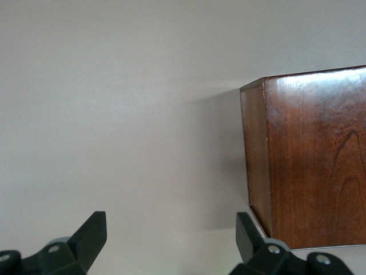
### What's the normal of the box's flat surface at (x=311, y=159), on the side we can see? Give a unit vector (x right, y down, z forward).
x=-0.06, y=0.12, z=-0.99

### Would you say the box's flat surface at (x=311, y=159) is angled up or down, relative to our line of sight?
Down

